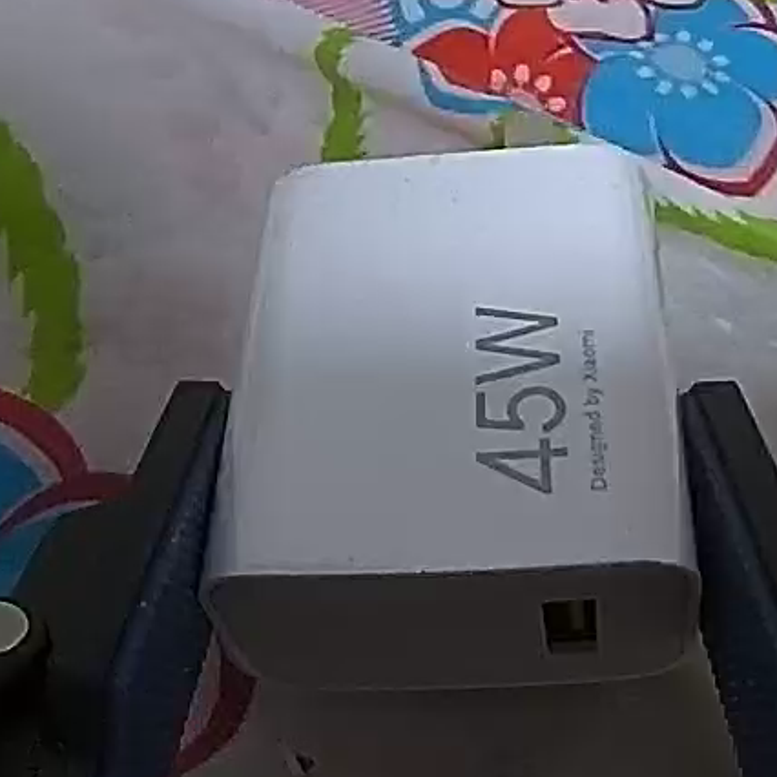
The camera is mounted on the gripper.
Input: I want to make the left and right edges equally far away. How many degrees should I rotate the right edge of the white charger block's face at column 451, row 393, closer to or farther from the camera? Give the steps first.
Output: Normal (right, down, forward): x=-0.13, y=-0.53, z=-0.84
Result: Turn it 6 degrees farther from the camera
